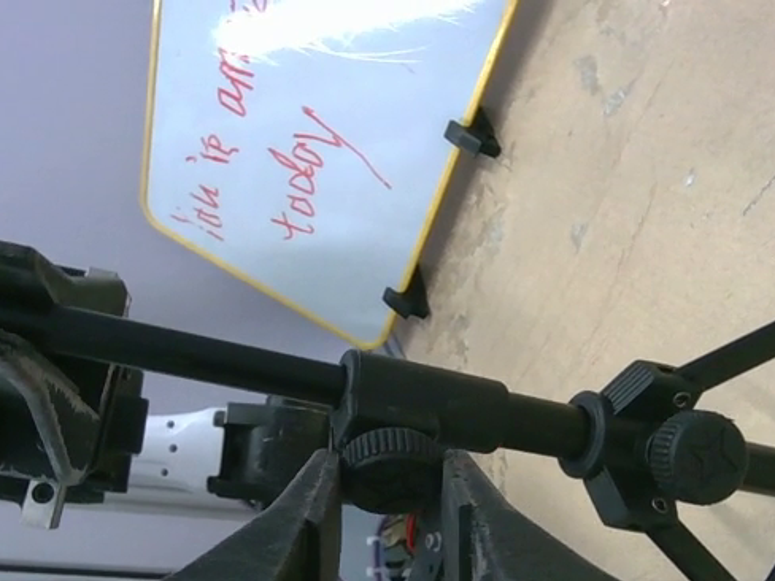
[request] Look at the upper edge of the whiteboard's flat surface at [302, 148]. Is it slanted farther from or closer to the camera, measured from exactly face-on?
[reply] closer to the camera
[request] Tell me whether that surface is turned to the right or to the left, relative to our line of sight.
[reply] to the left
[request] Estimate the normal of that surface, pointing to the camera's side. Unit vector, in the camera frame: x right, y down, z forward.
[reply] [-0.43, 0.40, -0.81]
